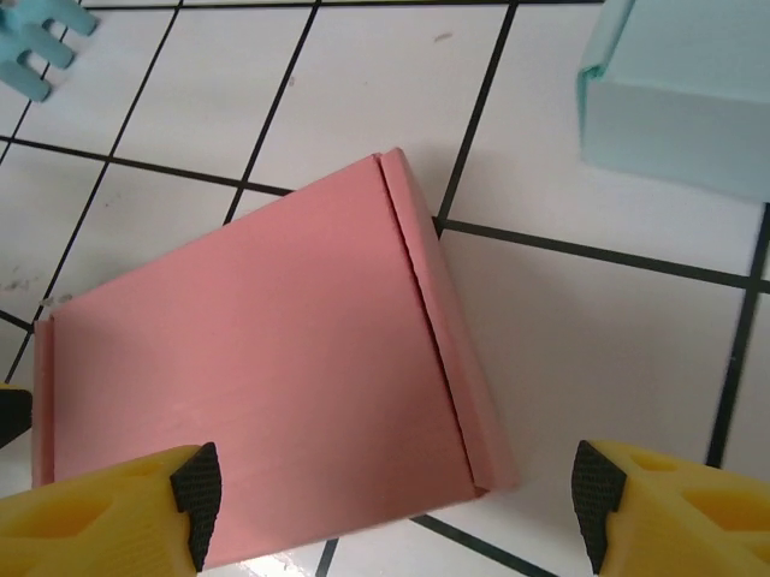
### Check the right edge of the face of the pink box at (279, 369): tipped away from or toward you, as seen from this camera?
Toward.

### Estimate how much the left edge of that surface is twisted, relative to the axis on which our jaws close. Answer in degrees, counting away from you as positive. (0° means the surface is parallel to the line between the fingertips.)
20

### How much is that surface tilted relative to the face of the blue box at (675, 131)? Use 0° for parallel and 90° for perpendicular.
85 degrees.

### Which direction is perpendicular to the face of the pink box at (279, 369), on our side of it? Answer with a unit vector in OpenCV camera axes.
(-0.36, -0.26, -0.90)

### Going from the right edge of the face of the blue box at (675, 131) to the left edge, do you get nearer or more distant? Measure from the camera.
More distant.

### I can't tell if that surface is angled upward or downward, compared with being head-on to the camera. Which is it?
Down.

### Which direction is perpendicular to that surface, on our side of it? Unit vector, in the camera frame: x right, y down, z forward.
(-0.45, 0.88, -0.16)

